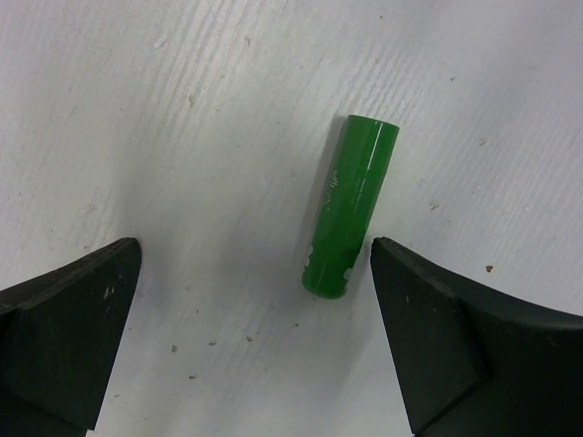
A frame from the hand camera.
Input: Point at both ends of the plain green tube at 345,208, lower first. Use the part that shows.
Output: 320,296 and 371,118
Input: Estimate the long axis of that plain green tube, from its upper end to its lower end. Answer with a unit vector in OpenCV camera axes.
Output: x=-0.25, y=0.95, z=0.19
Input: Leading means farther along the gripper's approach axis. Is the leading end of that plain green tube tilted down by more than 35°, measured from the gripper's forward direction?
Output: no
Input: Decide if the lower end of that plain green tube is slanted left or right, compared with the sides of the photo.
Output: left
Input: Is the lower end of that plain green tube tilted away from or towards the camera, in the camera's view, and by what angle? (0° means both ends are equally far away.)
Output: away by 8°
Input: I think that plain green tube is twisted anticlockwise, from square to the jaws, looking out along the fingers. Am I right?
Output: no
